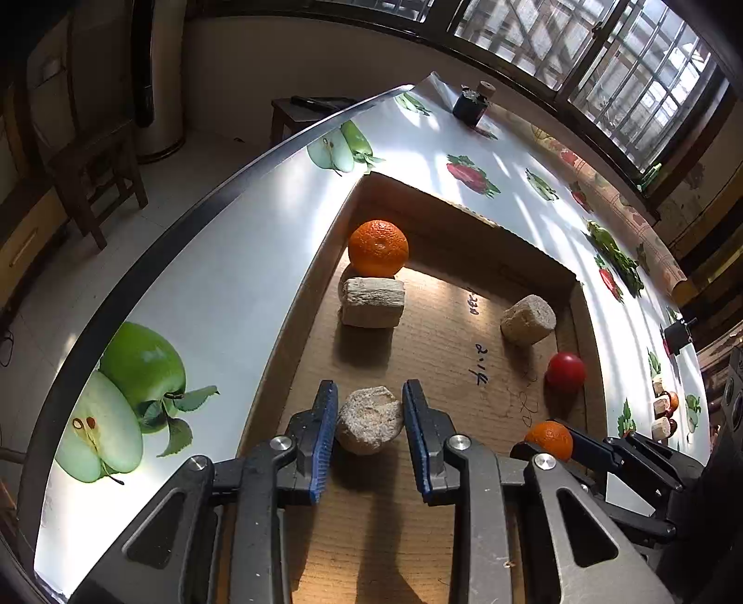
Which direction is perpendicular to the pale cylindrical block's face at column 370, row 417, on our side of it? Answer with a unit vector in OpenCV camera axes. x=0.19, y=-0.60, z=-0.78
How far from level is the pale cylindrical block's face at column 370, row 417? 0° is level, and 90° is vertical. 8 deg.
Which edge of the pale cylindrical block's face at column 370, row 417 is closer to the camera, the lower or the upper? Lower.
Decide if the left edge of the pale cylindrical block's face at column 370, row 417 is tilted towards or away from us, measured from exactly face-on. Towards.
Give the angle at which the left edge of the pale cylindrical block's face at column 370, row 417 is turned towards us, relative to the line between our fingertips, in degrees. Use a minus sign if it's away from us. 10
